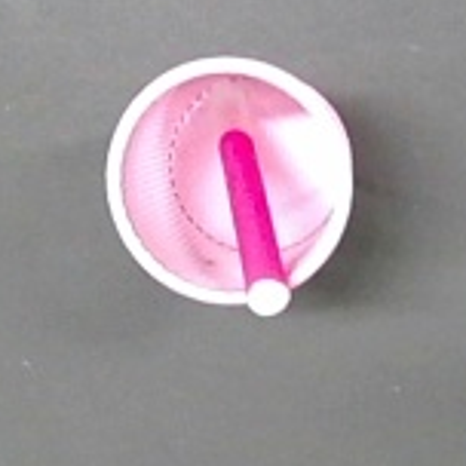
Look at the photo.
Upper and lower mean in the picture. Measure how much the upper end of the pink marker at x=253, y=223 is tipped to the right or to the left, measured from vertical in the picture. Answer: Left by 12 degrees
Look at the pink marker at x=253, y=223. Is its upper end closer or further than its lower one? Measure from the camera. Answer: Further
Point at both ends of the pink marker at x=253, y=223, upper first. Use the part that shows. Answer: x=233, y=129 and x=272, y=315
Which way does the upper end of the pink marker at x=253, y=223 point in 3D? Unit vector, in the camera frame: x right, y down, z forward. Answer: [-0.12, -0.64, 0.76]
